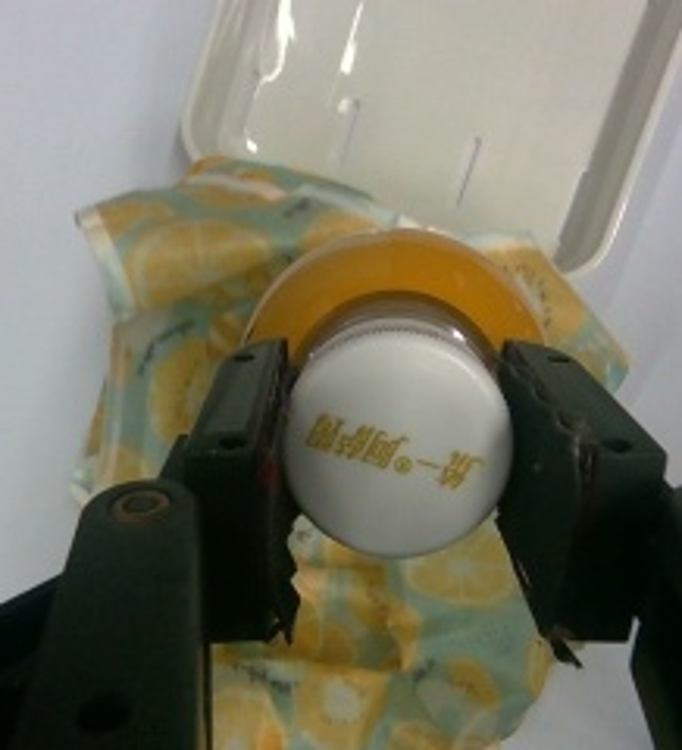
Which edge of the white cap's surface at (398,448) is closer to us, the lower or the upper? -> upper
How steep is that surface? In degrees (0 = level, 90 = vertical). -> 9°
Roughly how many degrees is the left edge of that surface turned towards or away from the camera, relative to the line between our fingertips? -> away by 3°
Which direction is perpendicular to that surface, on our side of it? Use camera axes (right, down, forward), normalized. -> (-0.03, 0.22, -0.97)
